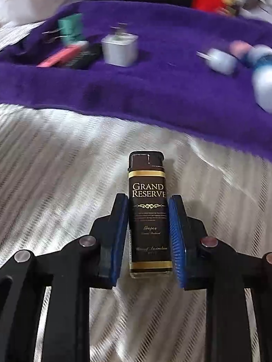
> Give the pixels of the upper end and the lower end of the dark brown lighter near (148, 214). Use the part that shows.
(147, 151) and (150, 277)
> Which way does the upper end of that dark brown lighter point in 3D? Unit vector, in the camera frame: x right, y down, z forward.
[0.00, -0.93, 0.36]
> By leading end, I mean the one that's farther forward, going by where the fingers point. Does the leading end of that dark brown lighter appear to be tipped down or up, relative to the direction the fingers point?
Up
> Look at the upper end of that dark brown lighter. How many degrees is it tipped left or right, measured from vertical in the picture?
Left by 1 degree
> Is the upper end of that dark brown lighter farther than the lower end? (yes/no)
Yes
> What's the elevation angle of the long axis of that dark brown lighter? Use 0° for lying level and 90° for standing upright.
6 degrees
